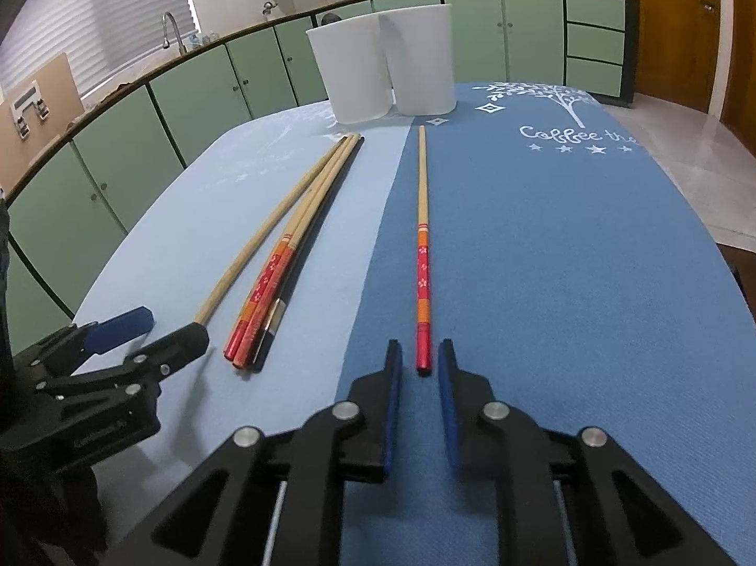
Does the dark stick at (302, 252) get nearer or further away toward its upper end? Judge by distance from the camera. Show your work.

Ends: upper (363, 137); lower (254, 372)
Axis, lower to upper (right, down, forward): x=0.17, y=-0.76, z=0.63
Result: Further away

